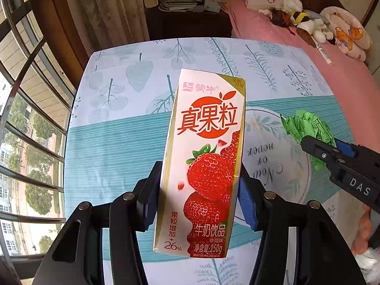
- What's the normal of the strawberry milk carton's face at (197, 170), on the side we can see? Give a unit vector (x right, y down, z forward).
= (0.00, -0.16, -0.99)
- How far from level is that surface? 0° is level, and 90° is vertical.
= 11°
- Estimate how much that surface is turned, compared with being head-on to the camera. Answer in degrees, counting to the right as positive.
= 3
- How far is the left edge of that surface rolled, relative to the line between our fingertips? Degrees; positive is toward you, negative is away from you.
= 2
